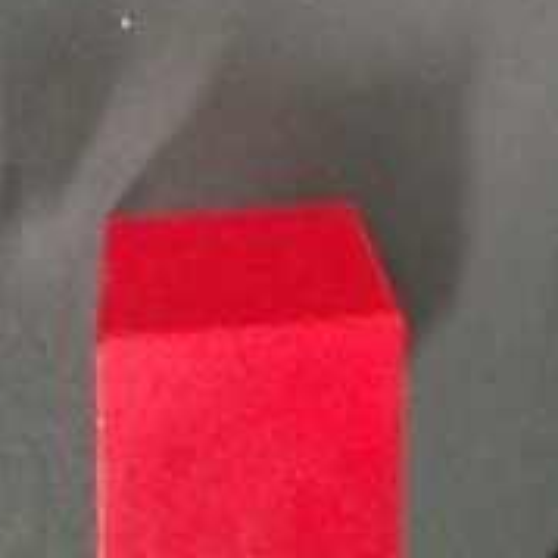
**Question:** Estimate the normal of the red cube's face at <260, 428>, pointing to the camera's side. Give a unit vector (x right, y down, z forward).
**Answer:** x=0.10, y=0.37, z=-0.92

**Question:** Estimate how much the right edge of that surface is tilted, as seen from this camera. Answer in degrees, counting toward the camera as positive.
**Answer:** -6

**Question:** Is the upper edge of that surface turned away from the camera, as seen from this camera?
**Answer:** no

